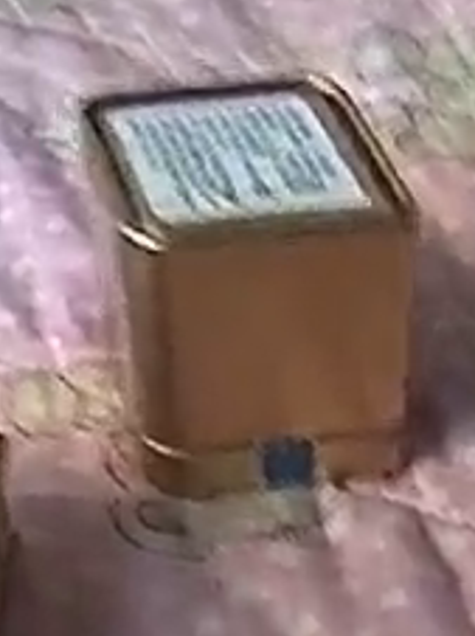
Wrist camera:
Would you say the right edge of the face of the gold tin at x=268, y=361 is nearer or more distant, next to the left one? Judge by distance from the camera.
more distant
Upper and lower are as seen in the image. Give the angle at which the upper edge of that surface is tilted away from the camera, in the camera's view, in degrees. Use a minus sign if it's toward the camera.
-33
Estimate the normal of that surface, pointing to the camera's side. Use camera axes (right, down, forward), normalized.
(0.20, 0.51, -0.84)
